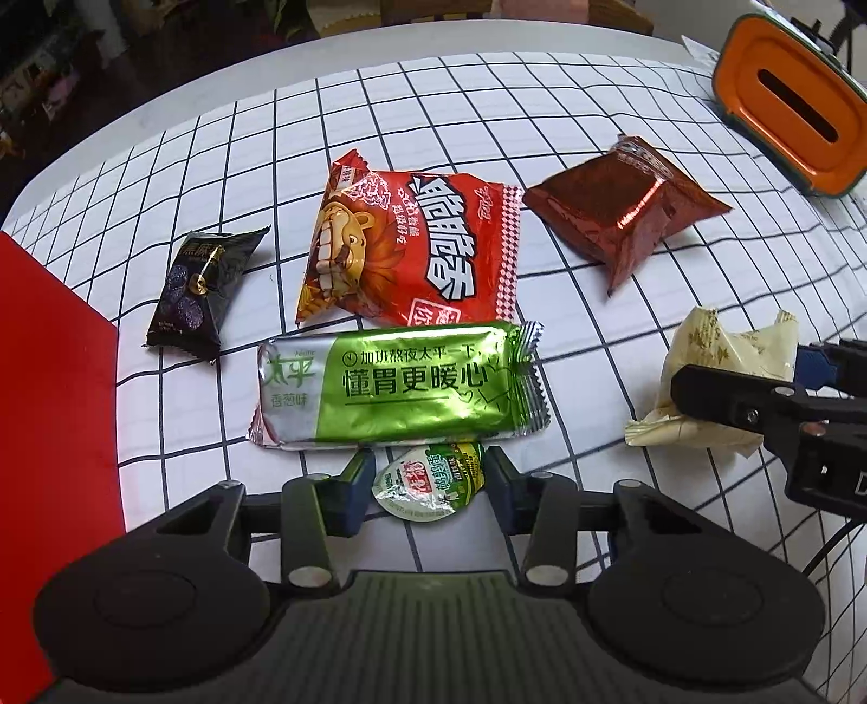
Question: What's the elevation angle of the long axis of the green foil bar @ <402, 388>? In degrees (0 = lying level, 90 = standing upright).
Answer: 0 degrees

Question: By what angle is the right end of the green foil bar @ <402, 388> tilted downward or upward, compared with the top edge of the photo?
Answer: 3 degrees upward

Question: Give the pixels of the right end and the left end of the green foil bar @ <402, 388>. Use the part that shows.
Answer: <548, 378> and <257, 395>

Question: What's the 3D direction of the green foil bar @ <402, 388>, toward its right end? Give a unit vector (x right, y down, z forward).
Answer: (1.00, -0.06, 0.02)

